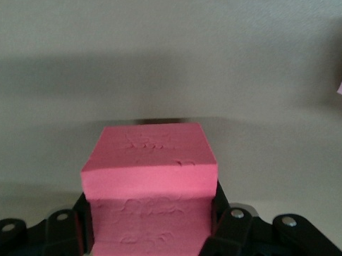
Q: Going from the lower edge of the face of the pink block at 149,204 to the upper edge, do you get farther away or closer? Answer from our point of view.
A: closer
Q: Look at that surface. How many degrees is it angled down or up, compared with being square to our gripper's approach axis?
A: down by 3 degrees
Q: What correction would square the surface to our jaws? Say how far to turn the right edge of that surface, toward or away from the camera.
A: turn it toward the camera by 1 degree
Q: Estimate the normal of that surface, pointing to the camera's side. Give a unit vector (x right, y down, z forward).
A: (0.02, 0.30, -0.95)
